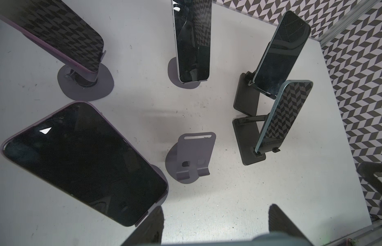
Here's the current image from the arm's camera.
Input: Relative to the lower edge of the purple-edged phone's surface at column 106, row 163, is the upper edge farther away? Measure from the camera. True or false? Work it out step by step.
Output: Normal (right, down, forward): x=0.55, y=0.20, z=-0.81
Result: false
